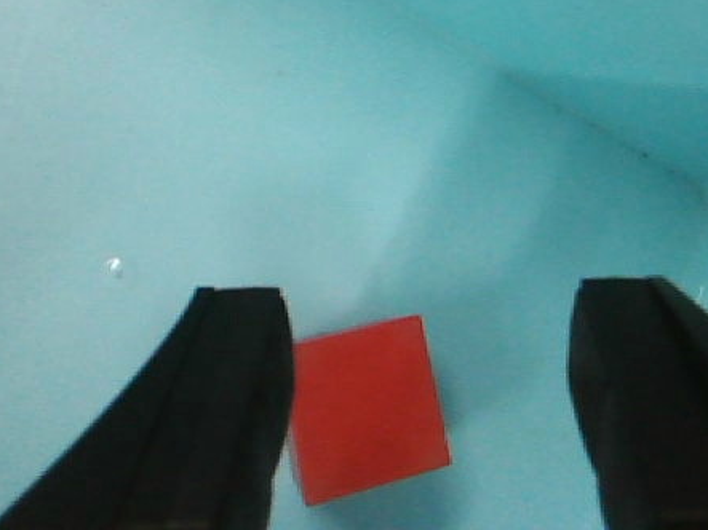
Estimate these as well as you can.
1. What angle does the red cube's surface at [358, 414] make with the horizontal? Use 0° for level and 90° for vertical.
2 degrees
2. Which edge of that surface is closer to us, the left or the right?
The left edge
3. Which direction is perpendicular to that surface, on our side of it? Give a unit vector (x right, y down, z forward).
[0.16, -0.12, -0.98]
